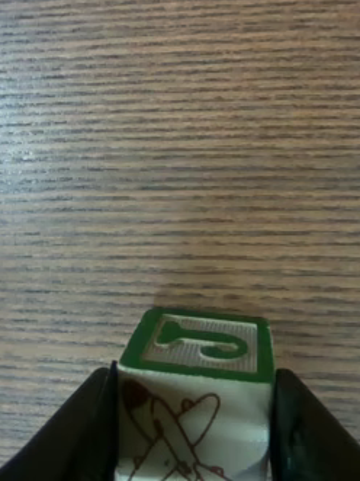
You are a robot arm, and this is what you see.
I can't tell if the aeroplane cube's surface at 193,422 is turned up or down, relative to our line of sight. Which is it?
down
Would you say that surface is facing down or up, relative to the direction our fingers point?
up
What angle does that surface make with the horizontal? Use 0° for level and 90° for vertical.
3°
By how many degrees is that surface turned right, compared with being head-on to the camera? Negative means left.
-5
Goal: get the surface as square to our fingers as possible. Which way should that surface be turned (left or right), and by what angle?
turn it 4° right
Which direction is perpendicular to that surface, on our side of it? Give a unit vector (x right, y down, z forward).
[-0.11, 0.21, -0.97]
